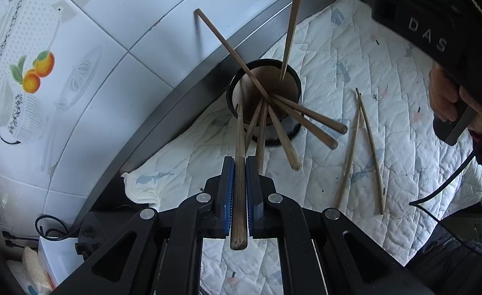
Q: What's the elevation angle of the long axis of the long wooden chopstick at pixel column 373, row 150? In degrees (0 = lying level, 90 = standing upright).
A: 0°
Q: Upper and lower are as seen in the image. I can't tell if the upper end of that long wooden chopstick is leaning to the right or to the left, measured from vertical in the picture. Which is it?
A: Left
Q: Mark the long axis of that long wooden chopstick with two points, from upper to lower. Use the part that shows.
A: column 355, row 87 and column 382, row 214
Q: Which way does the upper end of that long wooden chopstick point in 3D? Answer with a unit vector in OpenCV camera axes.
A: x=-0.09, y=-0.97, z=0.21
